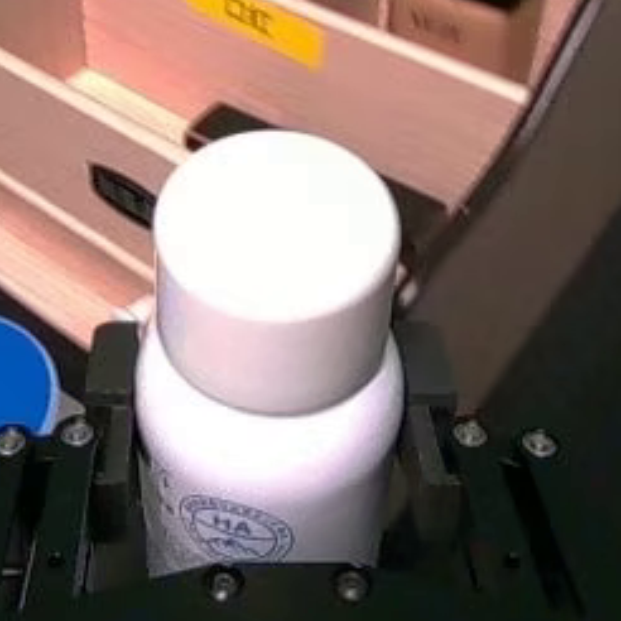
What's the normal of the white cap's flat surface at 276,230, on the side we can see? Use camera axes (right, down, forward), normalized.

[0.05, -0.59, -0.80]

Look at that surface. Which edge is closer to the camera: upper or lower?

Lower.

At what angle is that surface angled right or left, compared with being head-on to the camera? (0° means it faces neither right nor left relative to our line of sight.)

Right by 2°.

